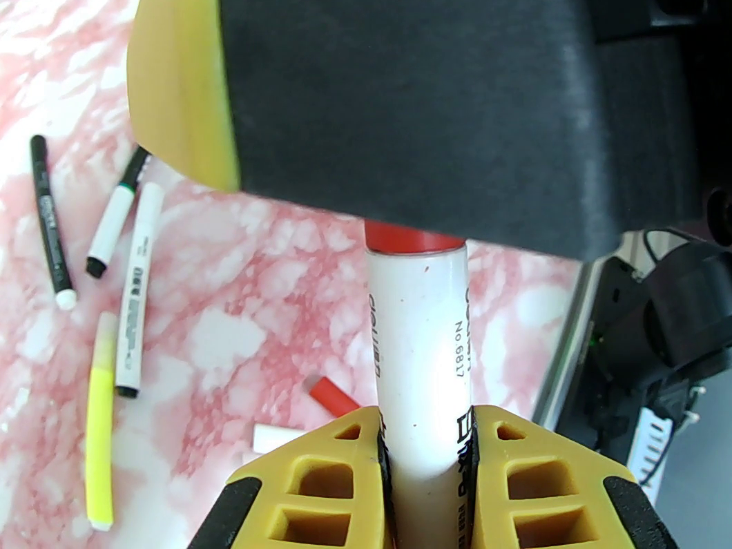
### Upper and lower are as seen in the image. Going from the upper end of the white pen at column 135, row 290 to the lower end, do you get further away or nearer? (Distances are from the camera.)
nearer

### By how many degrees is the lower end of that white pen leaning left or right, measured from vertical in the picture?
7 degrees left

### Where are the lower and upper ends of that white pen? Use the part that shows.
column 127, row 397 and column 154, row 183

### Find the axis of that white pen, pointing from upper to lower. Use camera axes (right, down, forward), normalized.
x=0.08, y=0.90, z=-0.43

